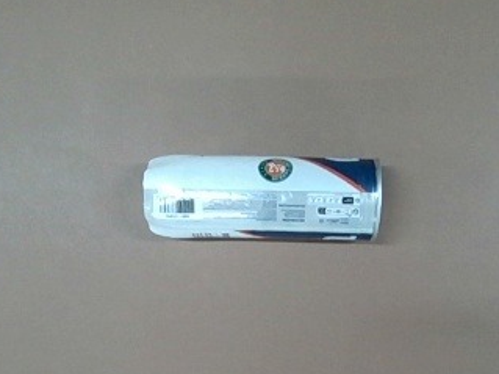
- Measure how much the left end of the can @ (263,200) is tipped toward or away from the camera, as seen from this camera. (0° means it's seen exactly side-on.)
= Away from the camera by 3 degrees
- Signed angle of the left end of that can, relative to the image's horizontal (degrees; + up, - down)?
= 1
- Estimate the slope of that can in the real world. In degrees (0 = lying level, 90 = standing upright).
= 1 degree
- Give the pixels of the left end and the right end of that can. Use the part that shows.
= (144,198) and (381,203)
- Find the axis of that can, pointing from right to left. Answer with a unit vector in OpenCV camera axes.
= [-1.00, -0.01, 0.07]
